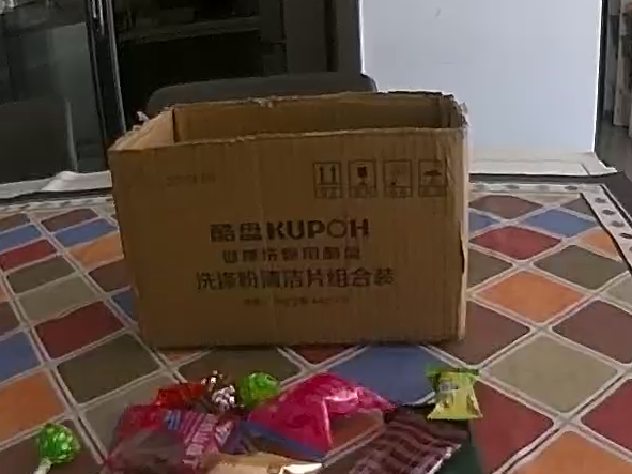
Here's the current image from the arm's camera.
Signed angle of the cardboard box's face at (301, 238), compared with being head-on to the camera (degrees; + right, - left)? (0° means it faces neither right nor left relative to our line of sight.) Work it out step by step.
Normal (right, down, forward): x=-0.11, y=0.38, z=-0.92
Result: -8
